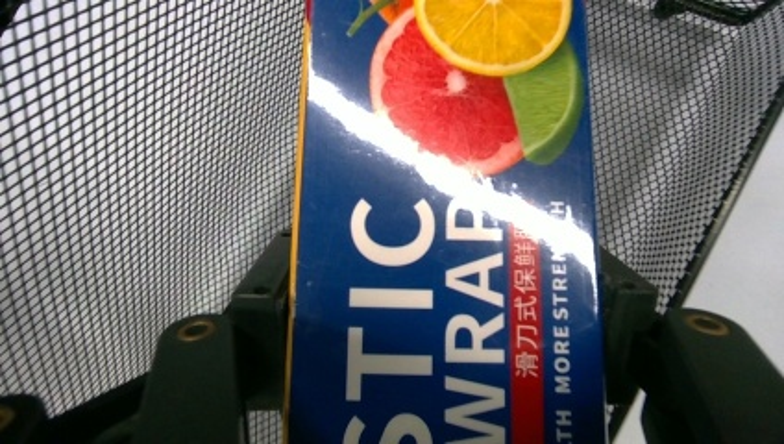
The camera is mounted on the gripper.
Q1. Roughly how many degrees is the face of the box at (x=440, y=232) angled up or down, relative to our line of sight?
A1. up by 6°

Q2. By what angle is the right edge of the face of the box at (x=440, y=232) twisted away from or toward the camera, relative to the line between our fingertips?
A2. toward by 3°

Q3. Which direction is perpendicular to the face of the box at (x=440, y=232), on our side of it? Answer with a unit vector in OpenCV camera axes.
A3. x=-0.04, y=-0.13, z=-0.99

